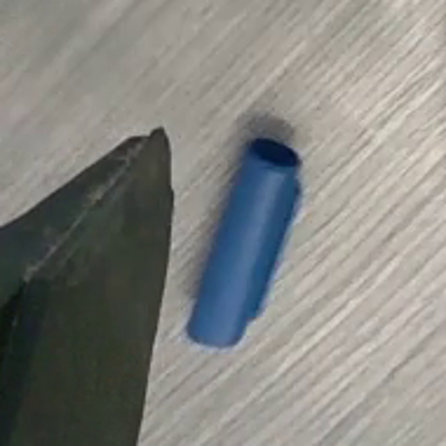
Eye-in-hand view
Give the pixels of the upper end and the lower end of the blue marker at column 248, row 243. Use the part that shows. column 280, row 142 and column 214, row 349
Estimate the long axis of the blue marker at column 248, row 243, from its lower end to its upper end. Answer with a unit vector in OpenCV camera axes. x=0.25, y=-0.83, z=-0.50
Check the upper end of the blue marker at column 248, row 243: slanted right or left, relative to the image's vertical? right
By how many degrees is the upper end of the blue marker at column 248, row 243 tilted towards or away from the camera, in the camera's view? 31° towards
